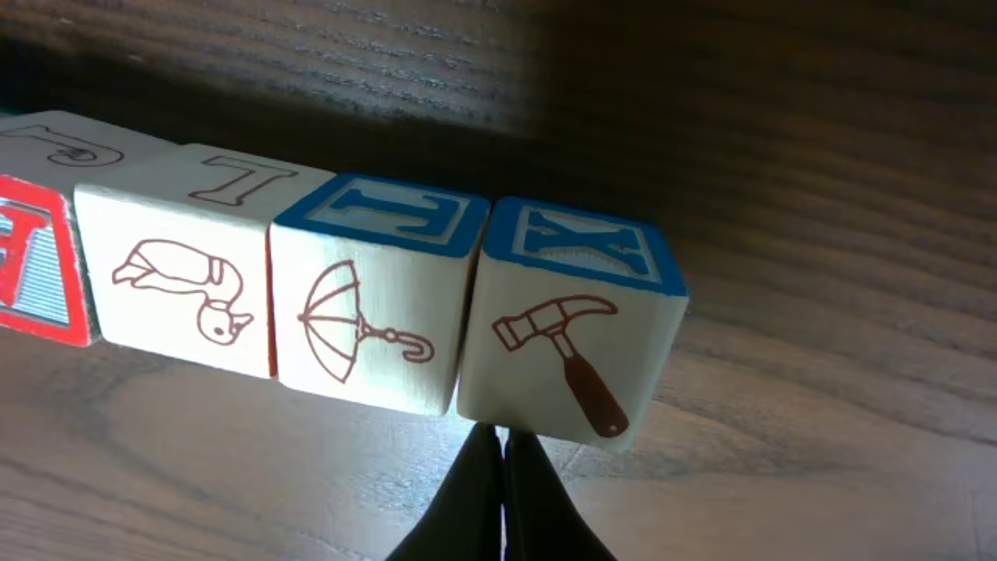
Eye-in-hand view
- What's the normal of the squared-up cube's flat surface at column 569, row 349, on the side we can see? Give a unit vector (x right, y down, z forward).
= (-0.11, 0.41, -0.91)
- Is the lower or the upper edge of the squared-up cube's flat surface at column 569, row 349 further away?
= the lower edge
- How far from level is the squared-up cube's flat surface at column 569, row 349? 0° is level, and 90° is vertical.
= 2 deg
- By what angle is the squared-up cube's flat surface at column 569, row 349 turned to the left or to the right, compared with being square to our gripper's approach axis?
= 6 deg to the left
